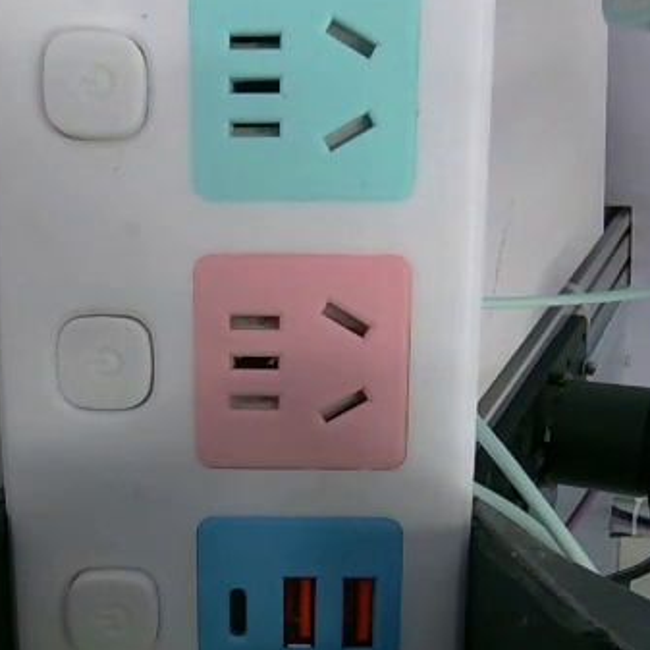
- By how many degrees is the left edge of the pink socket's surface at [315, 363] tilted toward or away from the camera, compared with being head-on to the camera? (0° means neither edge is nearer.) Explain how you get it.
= Normal (right, down, forward): x=0.03, y=0.05, z=-1.00
Result: 1° toward the camera.
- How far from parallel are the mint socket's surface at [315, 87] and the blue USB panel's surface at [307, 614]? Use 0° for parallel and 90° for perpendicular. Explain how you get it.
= Normal (right, down, forward): x=0.03, y=0.04, z=-1.00
Other normal: x=0.01, y=0.04, z=-1.00
Result: 1°.
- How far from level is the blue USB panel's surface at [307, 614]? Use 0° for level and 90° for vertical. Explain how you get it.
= Normal (right, down, forward): x=0.01, y=0.04, z=-1.00
Up: x=0.86, y=0.06, z=-0.51
Result: 59°.
